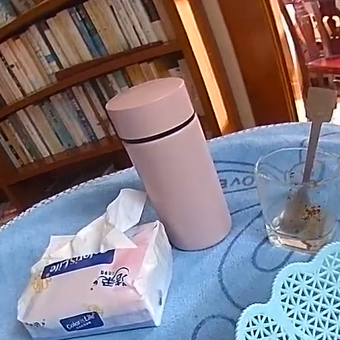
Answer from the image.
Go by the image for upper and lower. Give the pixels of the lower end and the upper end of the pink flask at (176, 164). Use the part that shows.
(207, 248) and (143, 82)
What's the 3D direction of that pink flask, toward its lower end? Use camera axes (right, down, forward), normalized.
(0.31, 0.81, 0.49)
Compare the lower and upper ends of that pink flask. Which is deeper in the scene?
The lower end
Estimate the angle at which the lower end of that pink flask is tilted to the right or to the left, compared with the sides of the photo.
21 deg to the right
